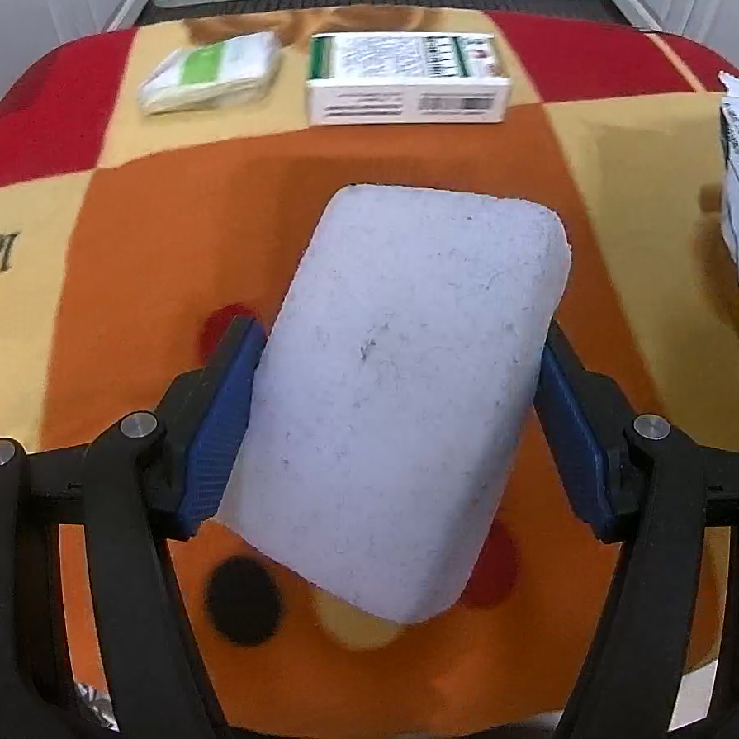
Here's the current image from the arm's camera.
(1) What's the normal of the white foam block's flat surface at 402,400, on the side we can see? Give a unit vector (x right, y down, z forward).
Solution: x=-0.27, y=-0.16, z=-0.95
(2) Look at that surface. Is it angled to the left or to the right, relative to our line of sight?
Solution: left
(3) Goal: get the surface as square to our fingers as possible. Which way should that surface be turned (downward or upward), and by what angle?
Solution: turn it 43° down
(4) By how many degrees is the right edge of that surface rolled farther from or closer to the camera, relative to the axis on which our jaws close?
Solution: 14° closer
